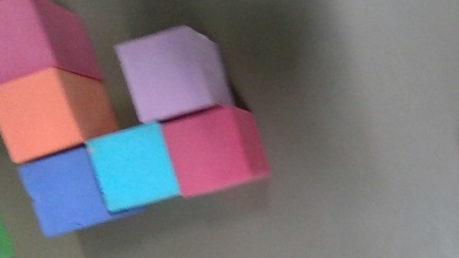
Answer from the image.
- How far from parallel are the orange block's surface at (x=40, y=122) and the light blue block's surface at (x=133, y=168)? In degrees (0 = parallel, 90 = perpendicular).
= 4 deg.
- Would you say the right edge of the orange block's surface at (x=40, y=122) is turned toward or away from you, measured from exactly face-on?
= Toward.
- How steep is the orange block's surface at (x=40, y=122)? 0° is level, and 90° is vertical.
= 2 deg.
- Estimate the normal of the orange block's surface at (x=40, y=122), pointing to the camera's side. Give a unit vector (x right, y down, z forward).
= [-0.28, -0.05, -0.96]
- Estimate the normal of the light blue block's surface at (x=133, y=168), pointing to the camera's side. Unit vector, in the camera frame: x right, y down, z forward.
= [-0.32, -0.10, -0.94]
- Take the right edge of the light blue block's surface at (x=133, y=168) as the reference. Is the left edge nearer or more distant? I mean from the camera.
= More distant.
